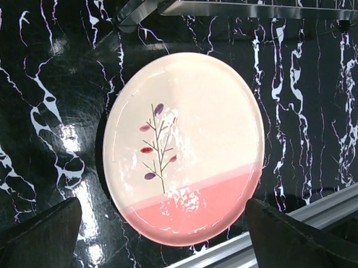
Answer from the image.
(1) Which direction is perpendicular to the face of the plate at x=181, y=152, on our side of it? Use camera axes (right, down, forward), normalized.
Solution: [0.52, 0.02, -0.85]
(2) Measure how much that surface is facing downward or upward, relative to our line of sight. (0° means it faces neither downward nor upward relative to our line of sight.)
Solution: down by 5 deg
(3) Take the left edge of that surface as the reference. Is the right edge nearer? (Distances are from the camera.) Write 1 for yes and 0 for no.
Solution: 0
